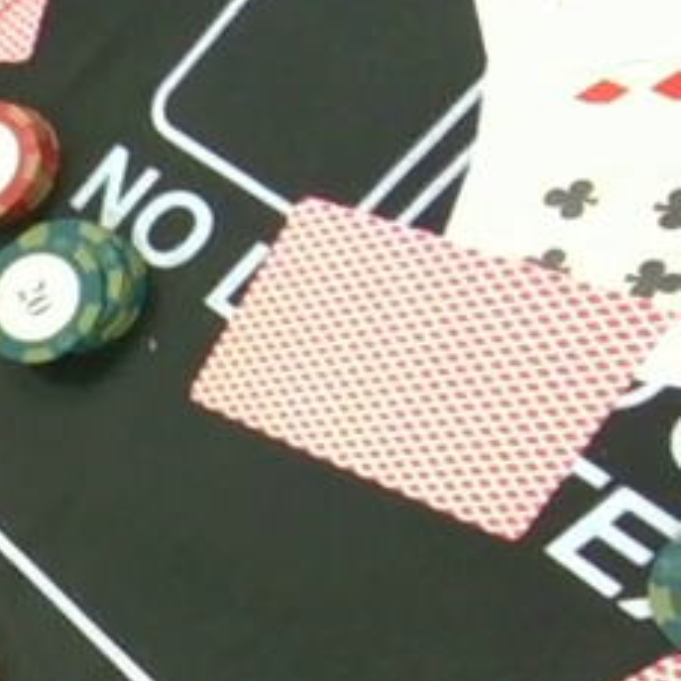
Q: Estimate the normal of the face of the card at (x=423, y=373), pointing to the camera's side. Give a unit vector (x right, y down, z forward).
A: (-0.25, -0.14, -0.96)
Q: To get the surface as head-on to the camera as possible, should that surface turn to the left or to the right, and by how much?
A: turn it right by 12°
